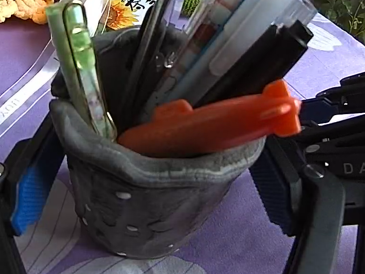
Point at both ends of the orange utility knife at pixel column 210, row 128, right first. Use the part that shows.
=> column 300, row 103 and column 118, row 145
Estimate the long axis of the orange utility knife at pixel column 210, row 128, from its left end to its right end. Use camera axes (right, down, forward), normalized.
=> x=0.85, y=-0.17, z=-0.49
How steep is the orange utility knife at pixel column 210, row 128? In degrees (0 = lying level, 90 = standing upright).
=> 40 degrees
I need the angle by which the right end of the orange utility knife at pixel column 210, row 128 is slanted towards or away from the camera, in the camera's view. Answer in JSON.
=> {"direction": "towards", "degrees": 27}
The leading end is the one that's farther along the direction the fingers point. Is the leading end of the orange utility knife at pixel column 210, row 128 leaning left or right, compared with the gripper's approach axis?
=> left
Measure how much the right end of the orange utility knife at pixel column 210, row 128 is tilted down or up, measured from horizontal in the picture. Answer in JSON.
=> {"direction": "up", "degrees": 13}
